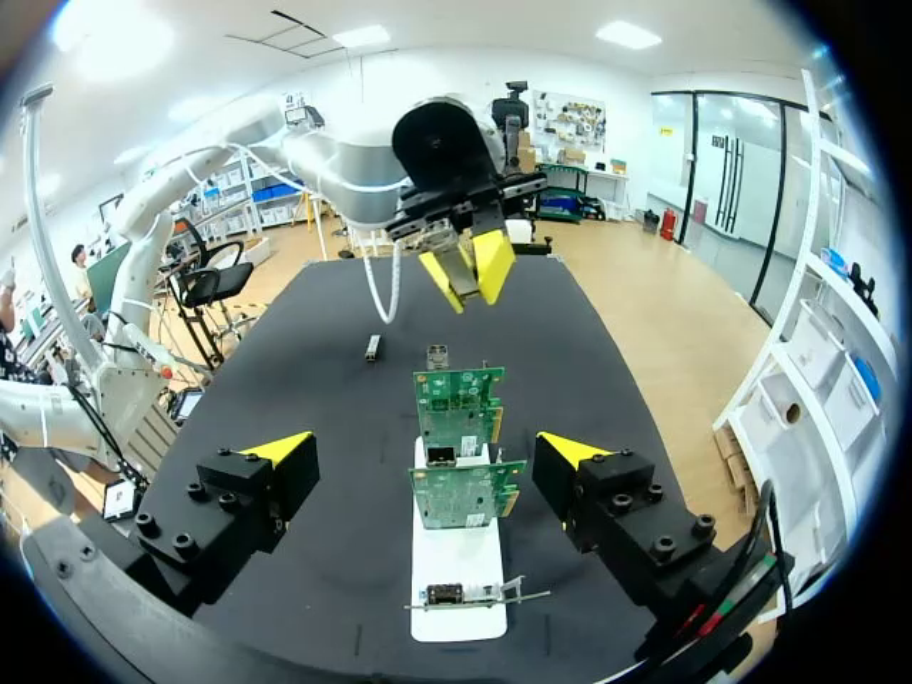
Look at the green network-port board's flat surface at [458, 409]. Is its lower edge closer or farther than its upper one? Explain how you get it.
Normal (right, down, forward): (0.06, 0.60, -0.79)
Result: Farther.

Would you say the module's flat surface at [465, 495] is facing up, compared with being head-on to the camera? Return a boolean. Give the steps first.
Normal (right, down, forward): (0.06, 0.61, -0.79)
Result: False

